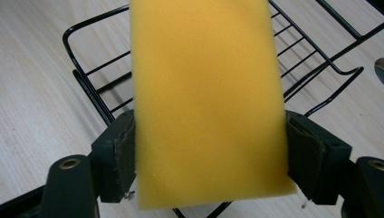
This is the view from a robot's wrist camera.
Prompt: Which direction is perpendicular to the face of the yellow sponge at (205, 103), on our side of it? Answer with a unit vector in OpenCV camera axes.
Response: (0.01, -0.09, -1.00)

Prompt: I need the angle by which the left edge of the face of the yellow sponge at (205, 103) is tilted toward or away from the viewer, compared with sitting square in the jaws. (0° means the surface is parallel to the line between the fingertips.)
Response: 0 degrees

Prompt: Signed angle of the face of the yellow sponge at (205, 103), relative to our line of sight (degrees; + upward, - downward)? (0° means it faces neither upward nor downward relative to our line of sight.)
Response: 7

